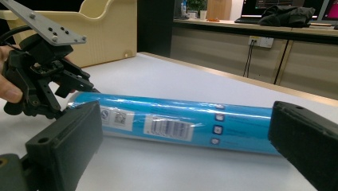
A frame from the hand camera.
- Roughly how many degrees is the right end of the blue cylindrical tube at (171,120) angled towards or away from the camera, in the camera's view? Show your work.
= Ends: right (278,138); left (69,103)
Axis, left to right (right, down, forward): x=0.98, y=0.14, z=-0.12
Result: towards by 7 degrees
